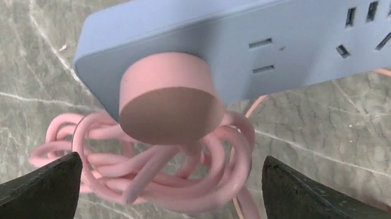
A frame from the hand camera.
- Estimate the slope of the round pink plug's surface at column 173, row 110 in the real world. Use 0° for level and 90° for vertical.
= 51°
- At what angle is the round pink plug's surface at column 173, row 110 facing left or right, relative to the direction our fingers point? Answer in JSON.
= {"direction": "right", "degrees": 3}
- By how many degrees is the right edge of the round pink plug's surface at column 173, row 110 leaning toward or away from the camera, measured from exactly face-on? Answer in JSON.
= {"direction": "away", "degrees": 2}
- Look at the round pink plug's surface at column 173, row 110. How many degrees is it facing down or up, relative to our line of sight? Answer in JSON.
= {"direction": "down", "degrees": 44}
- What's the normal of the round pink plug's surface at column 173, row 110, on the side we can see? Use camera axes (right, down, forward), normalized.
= x=0.07, y=0.69, z=-0.72
